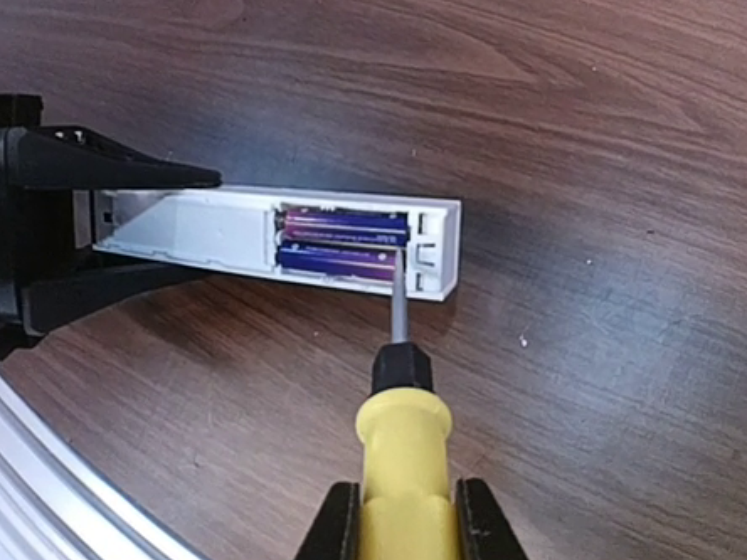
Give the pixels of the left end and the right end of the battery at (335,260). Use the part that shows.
(277,253) and (394,267)
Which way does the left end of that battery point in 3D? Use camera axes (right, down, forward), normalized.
(-0.95, -0.12, 0.30)
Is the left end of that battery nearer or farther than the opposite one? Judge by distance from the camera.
Farther
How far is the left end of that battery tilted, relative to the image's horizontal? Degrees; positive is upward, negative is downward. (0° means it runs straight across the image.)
7
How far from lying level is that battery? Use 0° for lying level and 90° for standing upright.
0°
